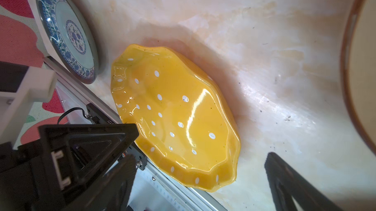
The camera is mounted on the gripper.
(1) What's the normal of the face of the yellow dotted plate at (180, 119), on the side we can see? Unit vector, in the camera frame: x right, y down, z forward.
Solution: (-0.54, 0.50, -0.68)
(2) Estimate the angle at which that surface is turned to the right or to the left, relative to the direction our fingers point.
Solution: 29° left
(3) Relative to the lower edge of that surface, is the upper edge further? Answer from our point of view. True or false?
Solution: false
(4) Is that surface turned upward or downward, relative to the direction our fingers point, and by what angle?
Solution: 0°
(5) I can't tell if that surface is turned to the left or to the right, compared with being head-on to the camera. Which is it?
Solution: left
